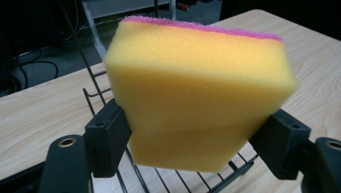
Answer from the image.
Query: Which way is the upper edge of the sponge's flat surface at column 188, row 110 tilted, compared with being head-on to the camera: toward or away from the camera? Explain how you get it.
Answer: Normal (right, down, forward): x=-0.09, y=0.78, z=-0.62
Result: toward
